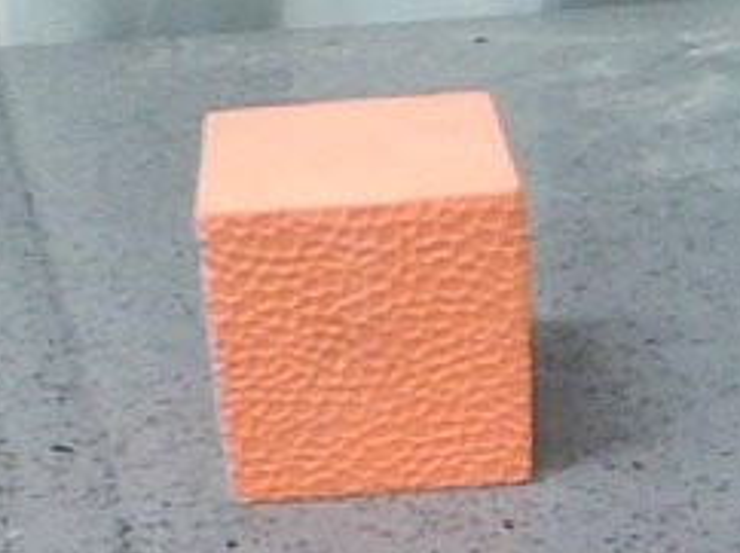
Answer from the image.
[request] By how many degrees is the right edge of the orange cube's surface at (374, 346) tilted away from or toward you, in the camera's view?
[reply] Away by 4°.
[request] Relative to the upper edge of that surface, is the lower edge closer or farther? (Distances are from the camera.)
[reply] Farther.
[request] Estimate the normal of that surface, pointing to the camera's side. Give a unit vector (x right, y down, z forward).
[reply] x=0.06, y=0.37, z=-0.93
